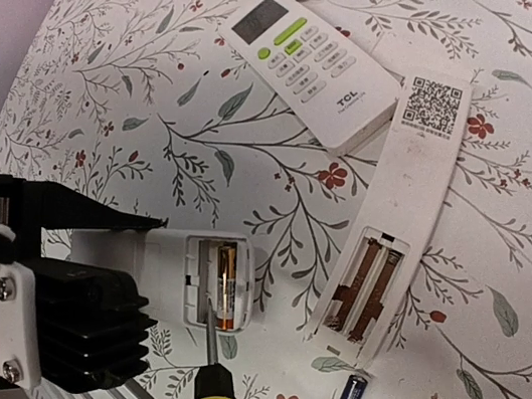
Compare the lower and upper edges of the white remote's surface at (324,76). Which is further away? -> Upper.
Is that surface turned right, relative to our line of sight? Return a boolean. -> False
